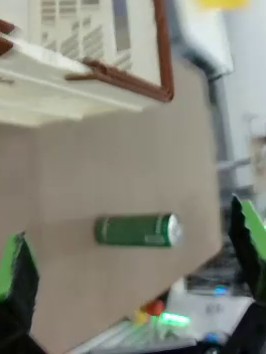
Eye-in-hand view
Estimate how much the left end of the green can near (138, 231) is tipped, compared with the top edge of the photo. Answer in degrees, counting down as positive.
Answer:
0
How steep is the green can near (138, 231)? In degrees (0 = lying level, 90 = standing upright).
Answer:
83 degrees
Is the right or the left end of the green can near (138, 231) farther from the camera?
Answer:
the left end
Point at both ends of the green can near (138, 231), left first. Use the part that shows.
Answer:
(95, 231) and (181, 230)
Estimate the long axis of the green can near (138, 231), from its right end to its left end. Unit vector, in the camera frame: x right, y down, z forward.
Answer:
x=-0.81, y=0.09, z=0.58
